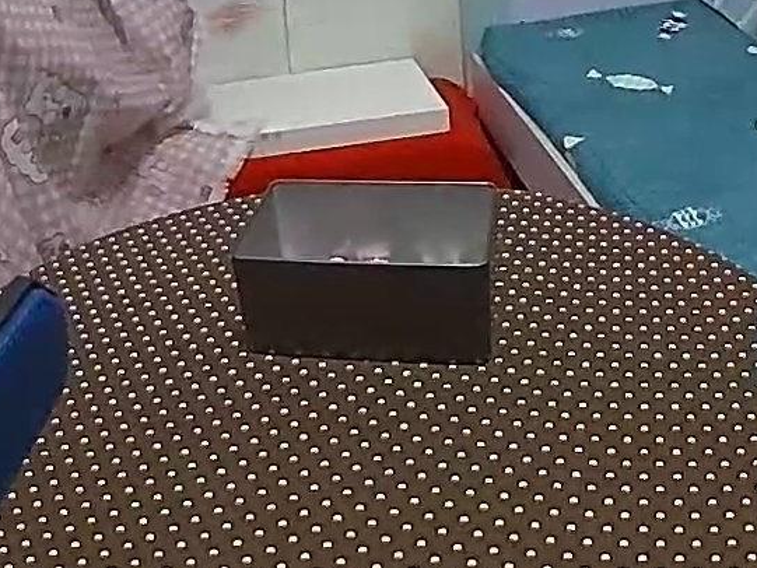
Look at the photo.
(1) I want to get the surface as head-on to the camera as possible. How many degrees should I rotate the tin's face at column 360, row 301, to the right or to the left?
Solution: Turn it 13 degrees to the right
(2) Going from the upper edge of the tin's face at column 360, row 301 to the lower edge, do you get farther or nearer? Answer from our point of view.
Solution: Farther
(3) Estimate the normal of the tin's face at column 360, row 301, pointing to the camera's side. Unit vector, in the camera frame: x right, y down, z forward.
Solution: [-0.16, 0.56, -0.81]
